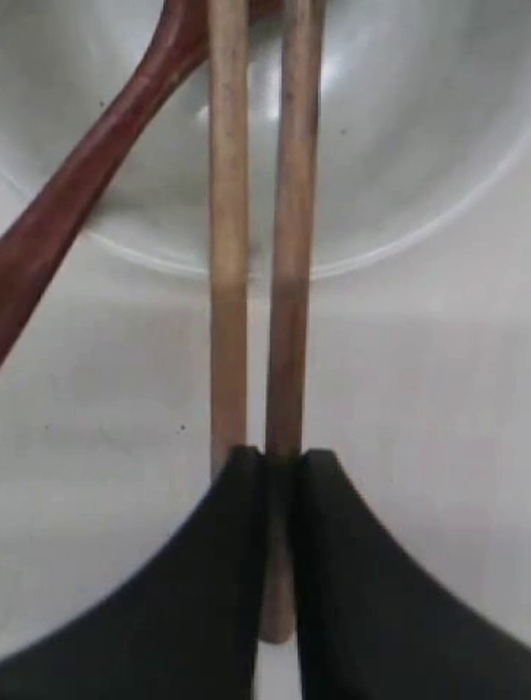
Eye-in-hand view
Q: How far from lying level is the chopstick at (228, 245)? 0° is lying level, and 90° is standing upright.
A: 3°
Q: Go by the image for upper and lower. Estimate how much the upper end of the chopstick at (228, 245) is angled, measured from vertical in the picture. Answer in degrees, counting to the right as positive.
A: 0
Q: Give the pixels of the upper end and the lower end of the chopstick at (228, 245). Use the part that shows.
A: (228, 0) and (228, 473)
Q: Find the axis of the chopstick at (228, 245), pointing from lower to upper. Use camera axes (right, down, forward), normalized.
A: (0.01, -0.99, -0.16)
